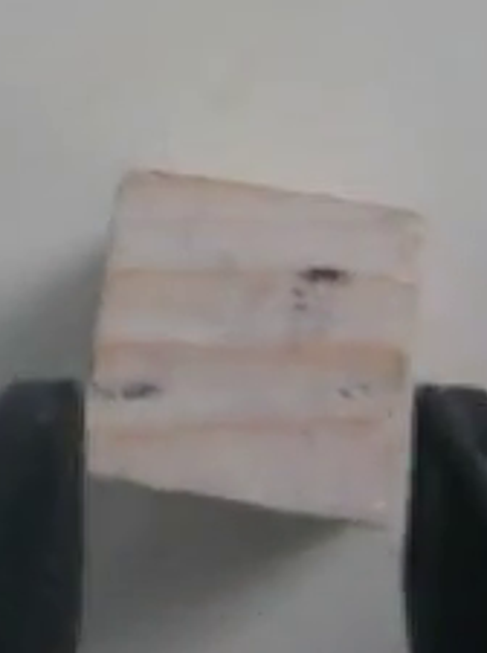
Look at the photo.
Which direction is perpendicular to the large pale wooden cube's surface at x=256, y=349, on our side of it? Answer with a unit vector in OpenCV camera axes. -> [-0.12, -0.03, -0.99]
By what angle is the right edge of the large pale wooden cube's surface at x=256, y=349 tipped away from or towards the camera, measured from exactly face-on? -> 6 degrees towards the camera
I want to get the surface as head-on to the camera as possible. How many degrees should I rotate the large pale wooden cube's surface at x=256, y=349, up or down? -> turn it 1 degree down
